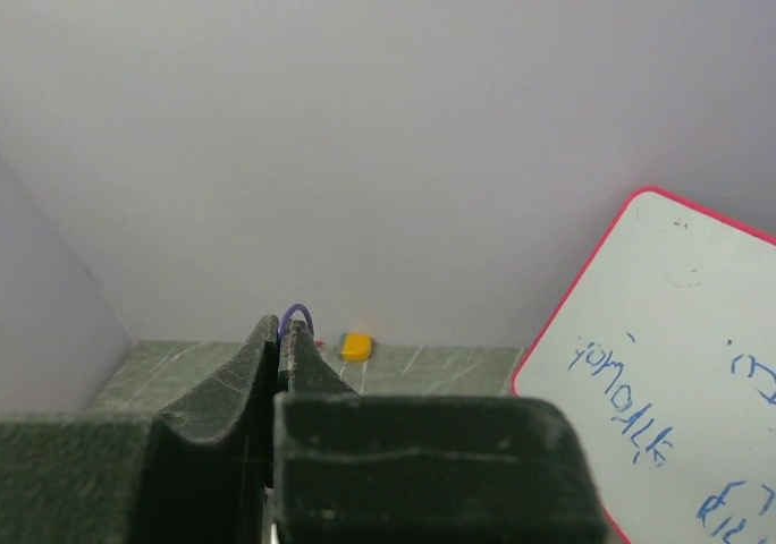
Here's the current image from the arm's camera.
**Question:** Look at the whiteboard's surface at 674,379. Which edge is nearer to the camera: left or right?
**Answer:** the right edge

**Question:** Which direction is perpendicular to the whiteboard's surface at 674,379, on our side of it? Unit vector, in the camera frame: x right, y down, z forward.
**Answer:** [-0.87, -0.20, -0.45]

